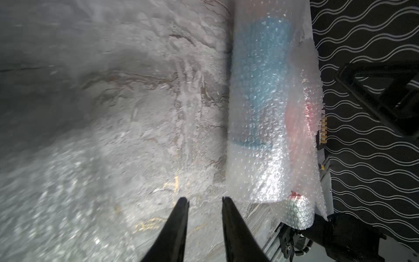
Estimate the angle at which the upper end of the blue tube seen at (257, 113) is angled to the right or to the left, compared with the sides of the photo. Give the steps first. Ends: upper (260, 14); lower (255, 203)
Result: Right by 2°
